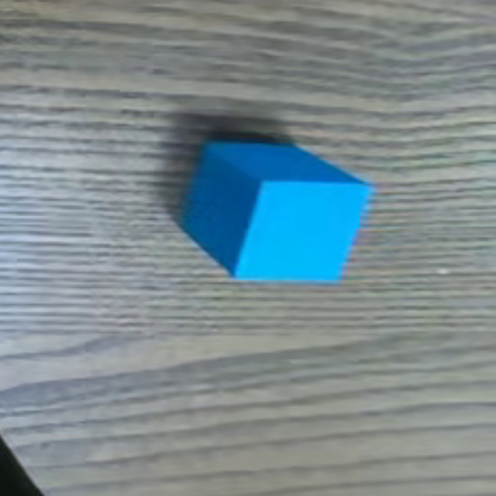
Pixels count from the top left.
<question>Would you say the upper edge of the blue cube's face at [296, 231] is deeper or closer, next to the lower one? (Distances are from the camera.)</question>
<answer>Closer</answer>
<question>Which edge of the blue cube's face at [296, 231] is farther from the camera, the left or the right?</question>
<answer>The right edge</answer>
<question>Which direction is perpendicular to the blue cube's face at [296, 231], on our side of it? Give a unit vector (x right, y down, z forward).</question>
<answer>[0.47, 0.43, -0.77]</answer>
